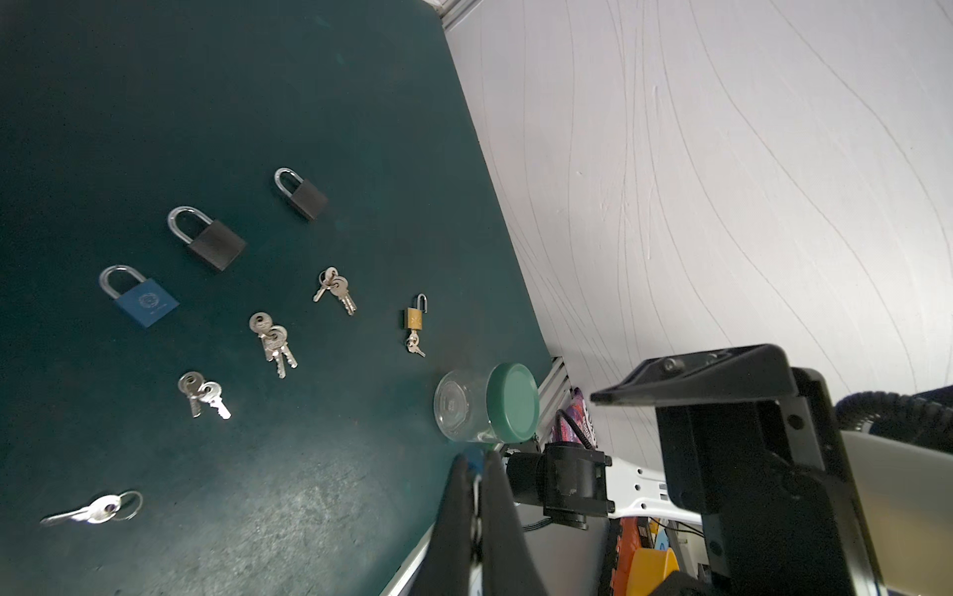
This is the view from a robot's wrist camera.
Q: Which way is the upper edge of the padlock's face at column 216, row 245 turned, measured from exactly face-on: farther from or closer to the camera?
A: Farther from the camera.
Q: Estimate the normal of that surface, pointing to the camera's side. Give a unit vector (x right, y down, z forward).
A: (0.78, -0.20, -0.59)
